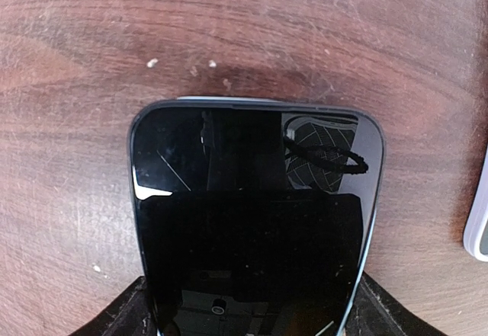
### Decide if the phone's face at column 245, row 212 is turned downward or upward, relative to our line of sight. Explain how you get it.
Normal (right, down, forward): (0.01, 0.20, -0.98)
Result: Down

